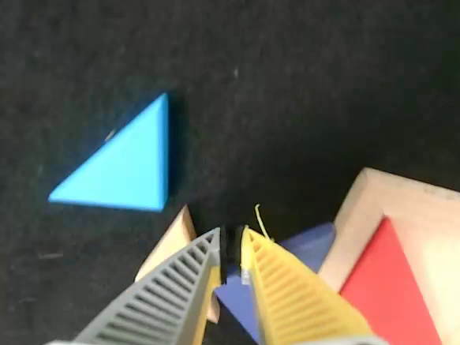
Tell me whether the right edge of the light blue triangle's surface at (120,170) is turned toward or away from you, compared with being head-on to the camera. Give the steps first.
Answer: Normal (right, down, forward): x=-0.10, y=0.38, z=-0.92
Result: toward me
